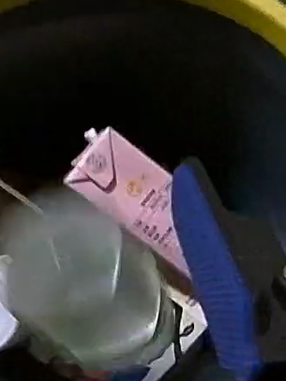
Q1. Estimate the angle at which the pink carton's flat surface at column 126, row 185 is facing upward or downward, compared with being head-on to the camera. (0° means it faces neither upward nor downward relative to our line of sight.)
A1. Up by 6°

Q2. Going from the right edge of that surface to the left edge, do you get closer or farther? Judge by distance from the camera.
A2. Closer

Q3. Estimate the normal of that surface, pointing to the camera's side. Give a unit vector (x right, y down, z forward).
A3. [0.21, -0.10, -0.97]

